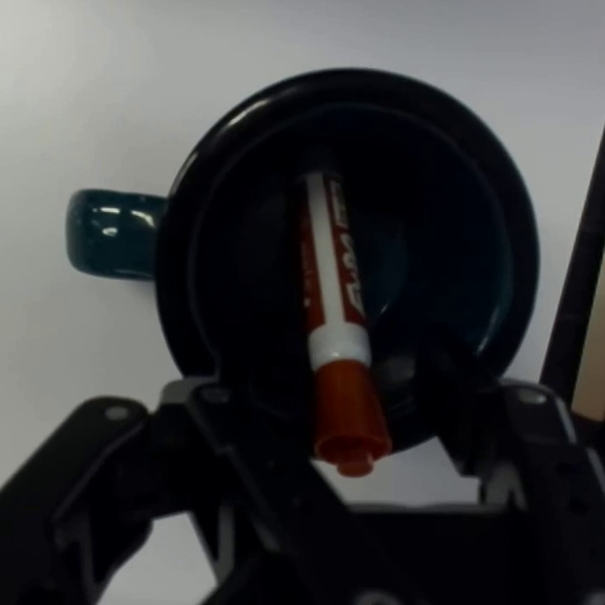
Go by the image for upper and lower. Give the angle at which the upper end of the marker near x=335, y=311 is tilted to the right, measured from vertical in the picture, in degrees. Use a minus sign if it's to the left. -6
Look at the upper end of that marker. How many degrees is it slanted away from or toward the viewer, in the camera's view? away from the viewer by 39 degrees
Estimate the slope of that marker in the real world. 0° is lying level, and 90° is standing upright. 46 degrees
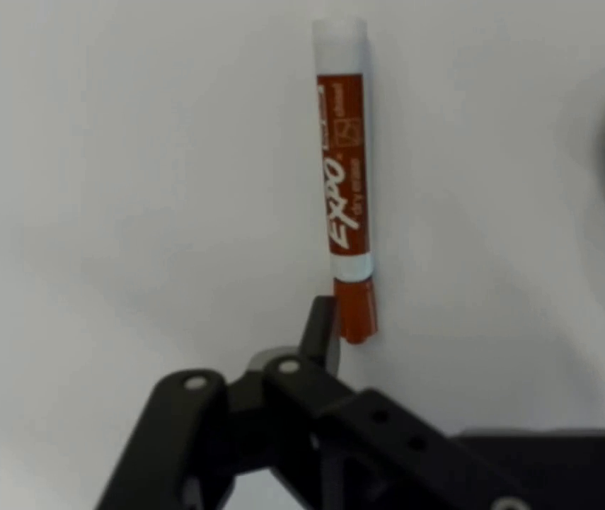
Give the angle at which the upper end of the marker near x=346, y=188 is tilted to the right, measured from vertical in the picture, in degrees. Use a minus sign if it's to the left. -4
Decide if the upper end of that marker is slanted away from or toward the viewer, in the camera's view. toward the viewer
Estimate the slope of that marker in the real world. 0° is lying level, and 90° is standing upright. 2 degrees
